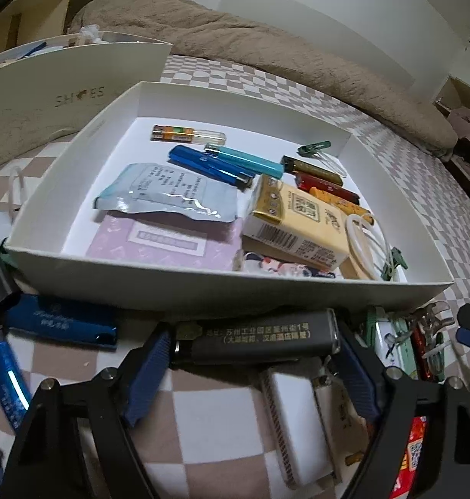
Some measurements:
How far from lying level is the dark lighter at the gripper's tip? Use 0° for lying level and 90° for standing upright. 25 degrees
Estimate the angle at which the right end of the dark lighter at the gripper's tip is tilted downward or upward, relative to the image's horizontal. Upward by 7 degrees
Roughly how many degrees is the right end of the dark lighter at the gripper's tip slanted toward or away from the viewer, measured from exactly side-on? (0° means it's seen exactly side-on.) Toward the viewer by 6 degrees
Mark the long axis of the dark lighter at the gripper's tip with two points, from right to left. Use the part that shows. (338, 328) and (173, 348)
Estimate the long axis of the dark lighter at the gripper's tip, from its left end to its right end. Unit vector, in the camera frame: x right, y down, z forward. (0.98, -0.15, -0.12)
